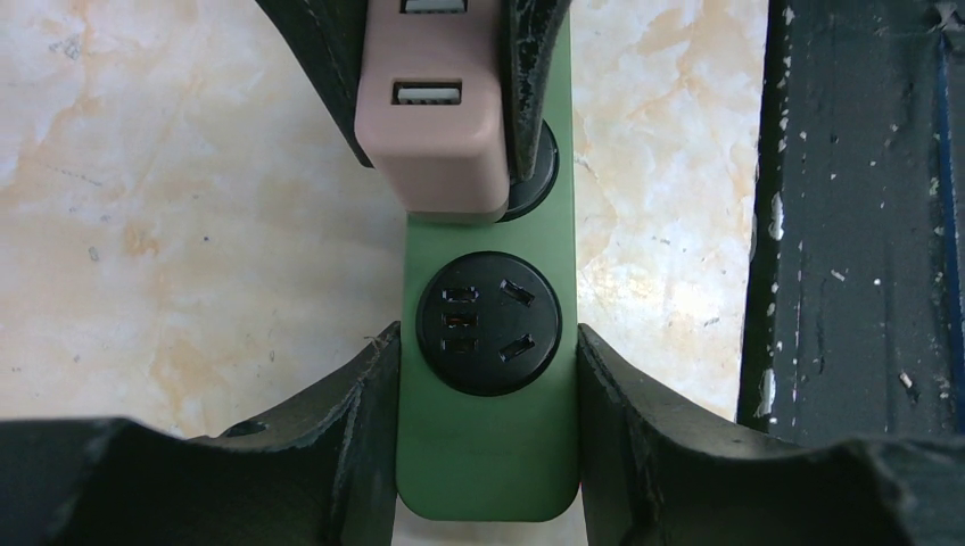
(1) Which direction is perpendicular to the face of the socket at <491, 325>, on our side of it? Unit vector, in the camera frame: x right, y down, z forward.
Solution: [-0.03, -0.26, -0.97]
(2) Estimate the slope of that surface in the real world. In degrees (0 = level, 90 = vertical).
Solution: 4 deg
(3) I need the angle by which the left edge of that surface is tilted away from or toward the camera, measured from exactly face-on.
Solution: away by 1 deg
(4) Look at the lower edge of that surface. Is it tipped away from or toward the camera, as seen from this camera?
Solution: toward
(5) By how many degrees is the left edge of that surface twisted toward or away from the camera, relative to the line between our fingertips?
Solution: away by 1 deg
